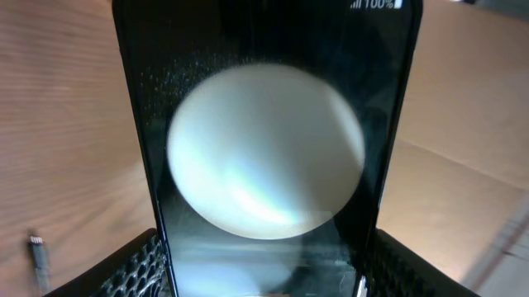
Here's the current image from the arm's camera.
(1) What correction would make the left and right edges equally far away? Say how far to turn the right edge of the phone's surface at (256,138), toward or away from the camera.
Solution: turn it 3° away from the camera
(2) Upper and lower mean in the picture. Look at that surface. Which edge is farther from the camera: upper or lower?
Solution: the lower edge
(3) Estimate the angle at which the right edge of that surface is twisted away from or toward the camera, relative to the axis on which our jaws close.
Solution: 1° toward the camera
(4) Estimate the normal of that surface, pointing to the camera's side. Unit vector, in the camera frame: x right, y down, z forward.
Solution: [-0.03, 0.39, -0.92]
